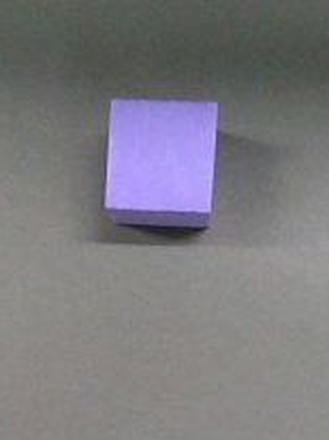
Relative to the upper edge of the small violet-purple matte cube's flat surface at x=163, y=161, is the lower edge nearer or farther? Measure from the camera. Nearer
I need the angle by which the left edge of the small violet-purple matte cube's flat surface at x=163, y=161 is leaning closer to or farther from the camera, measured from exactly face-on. Farther by 3 degrees
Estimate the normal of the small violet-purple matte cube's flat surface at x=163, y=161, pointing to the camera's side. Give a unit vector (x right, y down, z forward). x=-0.05, y=-0.16, z=-0.99
